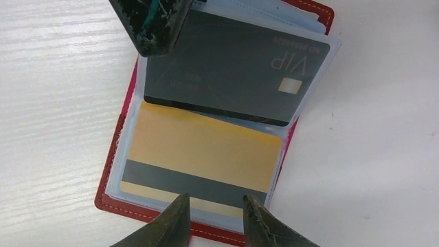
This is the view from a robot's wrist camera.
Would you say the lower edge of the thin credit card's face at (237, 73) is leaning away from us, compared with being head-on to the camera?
Yes

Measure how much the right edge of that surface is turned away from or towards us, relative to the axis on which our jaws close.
Away by 3°

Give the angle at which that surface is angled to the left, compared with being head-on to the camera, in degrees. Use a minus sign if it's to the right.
-7

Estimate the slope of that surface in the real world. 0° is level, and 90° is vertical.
40°

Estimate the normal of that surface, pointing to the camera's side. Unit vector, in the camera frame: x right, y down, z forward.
(0.06, 0.62, -0.78)

